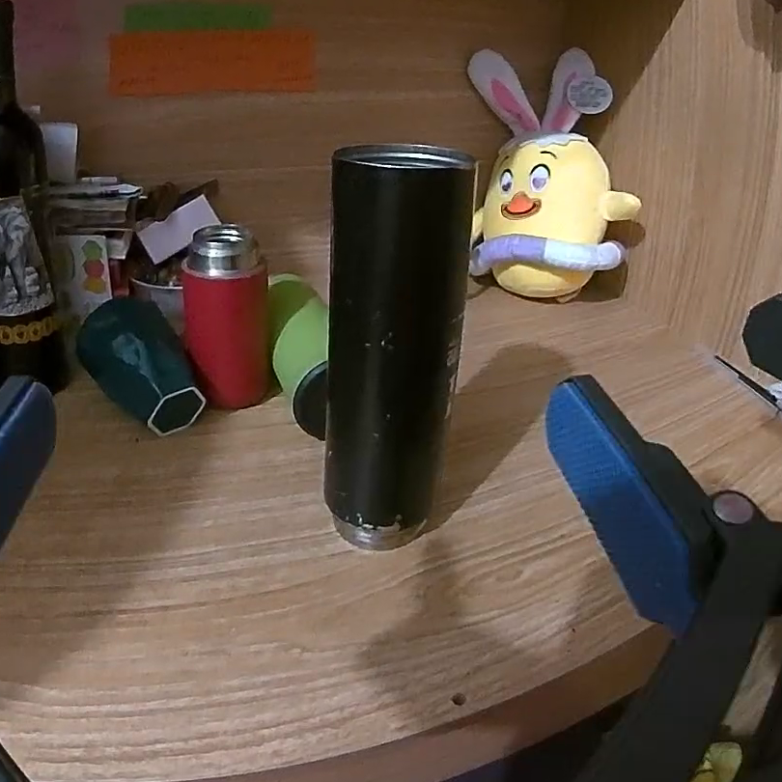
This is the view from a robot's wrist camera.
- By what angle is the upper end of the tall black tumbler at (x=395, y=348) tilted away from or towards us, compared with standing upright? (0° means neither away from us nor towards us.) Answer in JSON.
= {"direction": "away", "degrees": 1}
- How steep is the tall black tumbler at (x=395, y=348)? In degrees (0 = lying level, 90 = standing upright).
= 89 degrees
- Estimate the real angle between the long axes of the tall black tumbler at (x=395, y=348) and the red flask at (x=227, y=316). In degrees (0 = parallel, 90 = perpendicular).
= 2 degrees
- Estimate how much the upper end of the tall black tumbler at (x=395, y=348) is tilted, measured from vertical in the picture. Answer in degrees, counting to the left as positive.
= -4
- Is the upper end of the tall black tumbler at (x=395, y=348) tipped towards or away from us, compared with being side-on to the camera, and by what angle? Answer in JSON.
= {"direction": "towards", "degrees": 31}
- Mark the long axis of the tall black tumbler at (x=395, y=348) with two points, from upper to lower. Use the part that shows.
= (x=407, y=145) and (x=375, y=549)
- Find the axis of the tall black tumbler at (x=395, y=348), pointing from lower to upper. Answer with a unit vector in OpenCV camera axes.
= [0.06, -0.85, -0.52]
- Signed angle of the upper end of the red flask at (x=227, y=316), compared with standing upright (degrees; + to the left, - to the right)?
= 1
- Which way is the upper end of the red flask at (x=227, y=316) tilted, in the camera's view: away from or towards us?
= Towards
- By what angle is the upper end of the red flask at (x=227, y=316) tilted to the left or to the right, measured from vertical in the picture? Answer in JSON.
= {"direction": "left", "degrees": 3}
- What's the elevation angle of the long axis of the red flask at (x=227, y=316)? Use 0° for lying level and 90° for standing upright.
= 87 degrees
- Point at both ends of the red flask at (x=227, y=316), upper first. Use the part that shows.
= (x=222, y=225) and (x=232, y=407)
